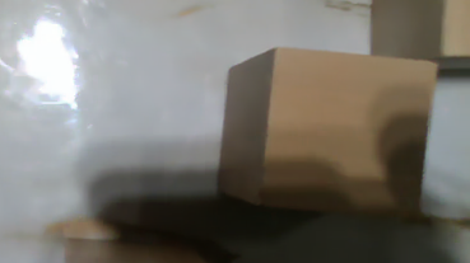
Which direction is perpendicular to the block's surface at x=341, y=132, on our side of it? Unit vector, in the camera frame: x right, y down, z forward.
(0.27, 0.01, -0.96)
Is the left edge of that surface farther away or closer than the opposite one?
closer
